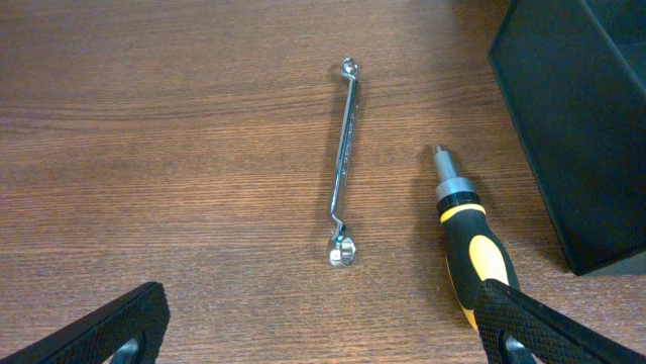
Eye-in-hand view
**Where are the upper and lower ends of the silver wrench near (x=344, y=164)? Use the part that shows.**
(x=356, y=58) and (x=332, y=266)

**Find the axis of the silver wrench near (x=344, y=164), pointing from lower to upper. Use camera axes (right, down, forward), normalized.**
(0.13, -0.88, 0.46)

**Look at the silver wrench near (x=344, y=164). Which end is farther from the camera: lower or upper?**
Upper.

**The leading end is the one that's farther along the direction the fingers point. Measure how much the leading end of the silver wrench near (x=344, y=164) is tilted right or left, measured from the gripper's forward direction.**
8° right.

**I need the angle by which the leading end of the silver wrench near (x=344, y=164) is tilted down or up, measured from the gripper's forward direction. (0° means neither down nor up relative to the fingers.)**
37° up.

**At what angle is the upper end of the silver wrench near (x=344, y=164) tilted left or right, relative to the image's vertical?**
6° right.

